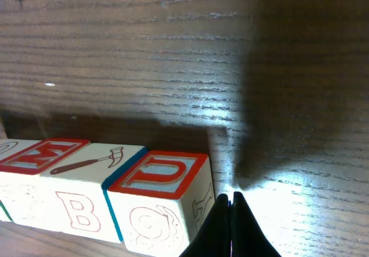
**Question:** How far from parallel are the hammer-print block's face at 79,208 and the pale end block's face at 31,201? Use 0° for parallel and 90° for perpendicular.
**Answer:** 1°

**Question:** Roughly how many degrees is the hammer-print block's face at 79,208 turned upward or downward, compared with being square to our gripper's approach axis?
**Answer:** 1° down

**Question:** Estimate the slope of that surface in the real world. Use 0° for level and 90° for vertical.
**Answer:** 2°

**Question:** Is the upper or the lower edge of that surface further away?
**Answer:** Lower

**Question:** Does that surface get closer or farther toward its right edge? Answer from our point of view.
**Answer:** Closer

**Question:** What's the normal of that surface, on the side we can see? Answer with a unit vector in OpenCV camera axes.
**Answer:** (-0.38, 0.43, -0.82)

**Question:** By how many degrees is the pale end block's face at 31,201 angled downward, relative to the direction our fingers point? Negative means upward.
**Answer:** 2

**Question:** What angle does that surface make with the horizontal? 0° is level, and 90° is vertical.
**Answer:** 2°

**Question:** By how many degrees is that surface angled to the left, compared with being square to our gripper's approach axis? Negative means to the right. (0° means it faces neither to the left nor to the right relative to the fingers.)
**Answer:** 12

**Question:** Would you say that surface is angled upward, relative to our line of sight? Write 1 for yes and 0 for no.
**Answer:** 0

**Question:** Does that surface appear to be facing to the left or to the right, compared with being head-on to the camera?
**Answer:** Left

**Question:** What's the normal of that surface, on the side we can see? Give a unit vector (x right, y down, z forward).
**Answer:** (-0.37, 0.44, -0.82)

